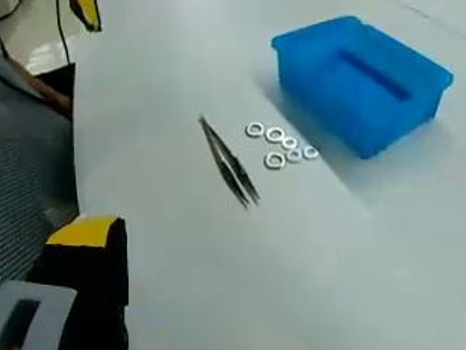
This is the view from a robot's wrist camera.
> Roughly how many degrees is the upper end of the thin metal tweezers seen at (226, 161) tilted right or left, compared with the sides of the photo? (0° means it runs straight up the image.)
31 degrees left.
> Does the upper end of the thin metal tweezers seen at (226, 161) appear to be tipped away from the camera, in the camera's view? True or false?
True.
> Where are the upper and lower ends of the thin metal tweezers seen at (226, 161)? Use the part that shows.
(200, 116) and (254, 206)
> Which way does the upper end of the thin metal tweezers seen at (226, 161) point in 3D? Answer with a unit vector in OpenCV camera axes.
(-0.41, -0.68, 0.60)
